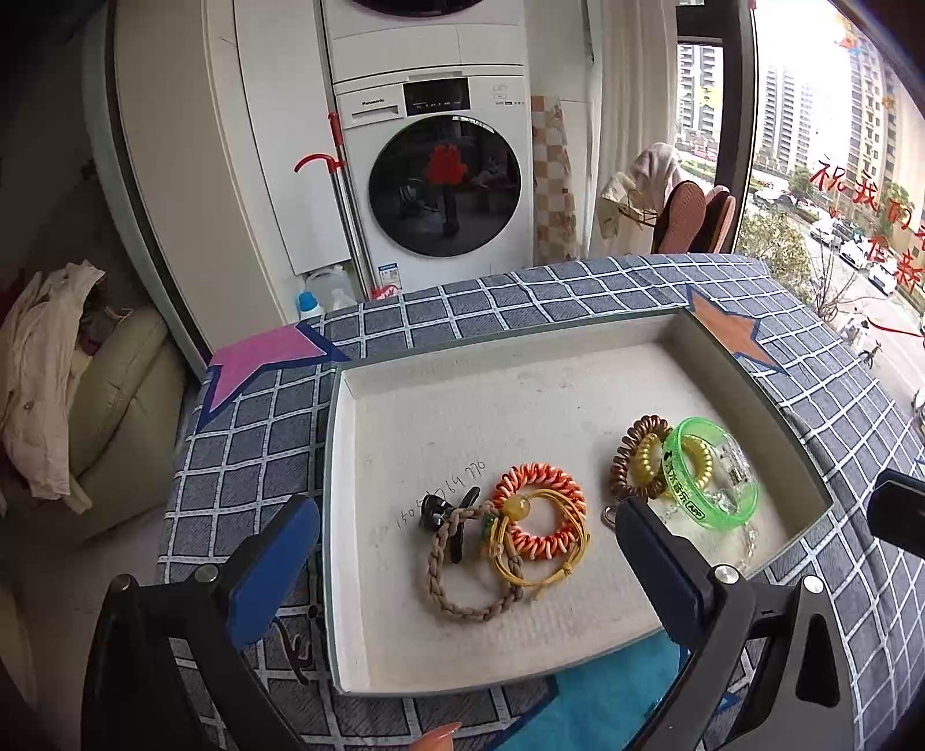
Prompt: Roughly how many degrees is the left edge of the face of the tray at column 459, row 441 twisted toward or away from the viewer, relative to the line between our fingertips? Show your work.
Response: Normal (right, down, forward): (-0.10, -0.73, -0.68)
Line between the fingertips: (1.00, 0.01, 0.00)
Result: 6° away

